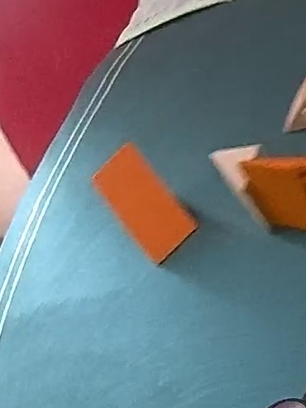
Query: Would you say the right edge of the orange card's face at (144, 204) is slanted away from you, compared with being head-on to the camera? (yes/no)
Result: no
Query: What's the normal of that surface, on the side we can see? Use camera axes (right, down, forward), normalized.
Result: [-0.25, -0.11, -0.96]
